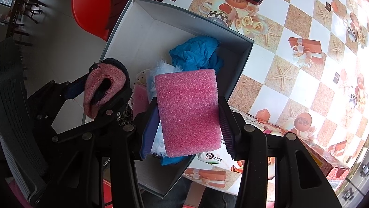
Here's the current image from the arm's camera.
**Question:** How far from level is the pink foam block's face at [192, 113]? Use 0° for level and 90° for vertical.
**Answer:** 14 degrees

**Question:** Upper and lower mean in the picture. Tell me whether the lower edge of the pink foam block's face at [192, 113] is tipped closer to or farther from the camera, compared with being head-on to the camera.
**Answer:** farther from the camera

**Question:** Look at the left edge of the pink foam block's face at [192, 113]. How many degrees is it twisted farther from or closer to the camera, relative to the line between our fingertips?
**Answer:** 1 degree closer to the camera

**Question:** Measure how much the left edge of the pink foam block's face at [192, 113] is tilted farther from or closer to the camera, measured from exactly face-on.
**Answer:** 3 degrees closer to the camera

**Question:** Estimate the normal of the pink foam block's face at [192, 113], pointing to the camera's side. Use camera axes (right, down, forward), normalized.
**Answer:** [0.00, 0.18, -0.98]

